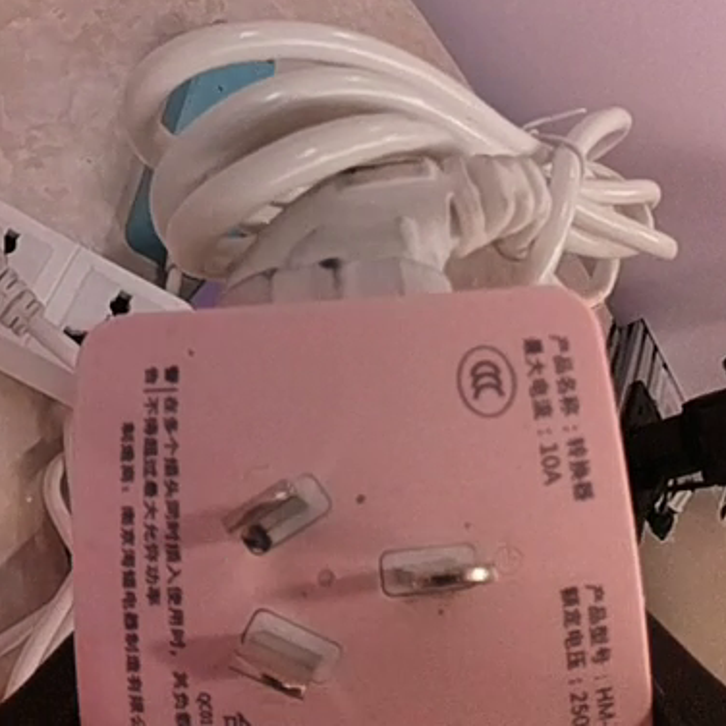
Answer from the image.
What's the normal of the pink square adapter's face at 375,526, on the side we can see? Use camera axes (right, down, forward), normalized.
[0.00, -0.25, -0.97]
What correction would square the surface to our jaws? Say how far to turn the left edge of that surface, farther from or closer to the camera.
0 degrees
